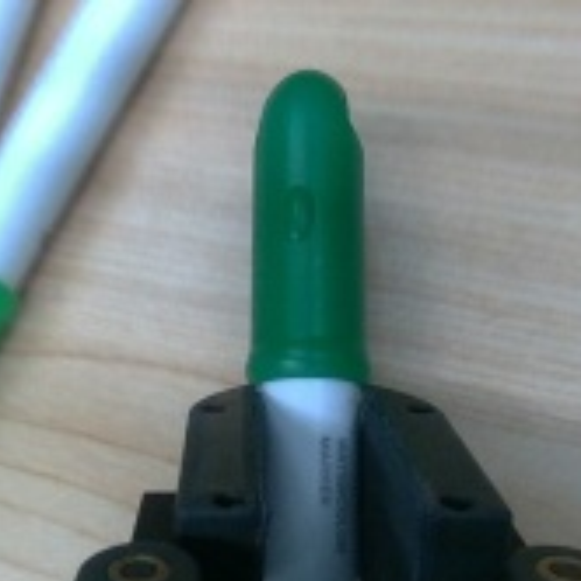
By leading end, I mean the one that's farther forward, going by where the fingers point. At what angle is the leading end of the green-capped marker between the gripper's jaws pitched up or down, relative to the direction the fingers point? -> up by 67°
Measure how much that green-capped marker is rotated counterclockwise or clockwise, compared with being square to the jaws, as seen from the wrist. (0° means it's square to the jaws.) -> clockwise by 2°
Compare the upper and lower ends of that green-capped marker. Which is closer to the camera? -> the lower end
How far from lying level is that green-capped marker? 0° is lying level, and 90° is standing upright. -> 6°
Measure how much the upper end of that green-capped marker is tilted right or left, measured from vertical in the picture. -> right by 1°
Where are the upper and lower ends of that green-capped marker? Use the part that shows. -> (310, 71) and (303, 383)
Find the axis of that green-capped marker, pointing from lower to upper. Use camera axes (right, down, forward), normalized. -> x=0.02, y=-0.97, z=0.25
